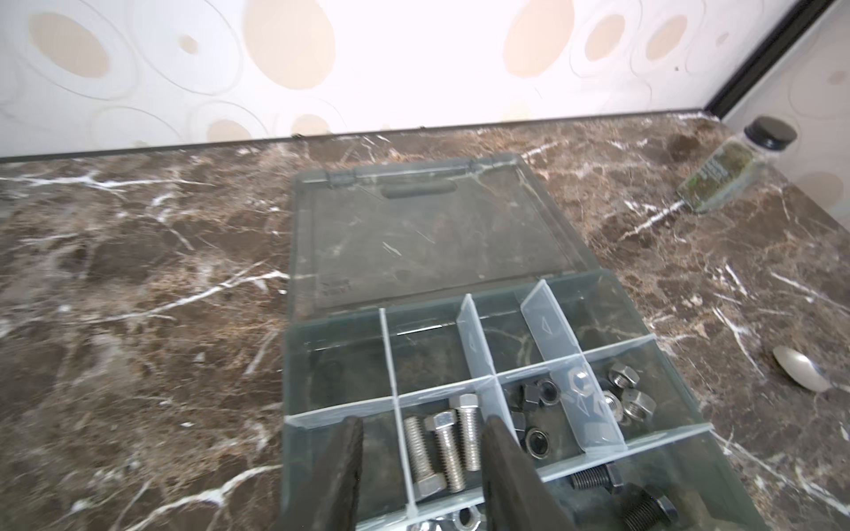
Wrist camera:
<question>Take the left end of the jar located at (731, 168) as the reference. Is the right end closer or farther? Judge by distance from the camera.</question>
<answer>Closer</answer>
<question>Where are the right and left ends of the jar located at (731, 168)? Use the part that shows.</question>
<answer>(781, 120) and (689, 207)</answer>
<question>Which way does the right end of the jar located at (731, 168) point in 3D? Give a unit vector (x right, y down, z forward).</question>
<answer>(0.11, -0.58, -0.81)</answer>
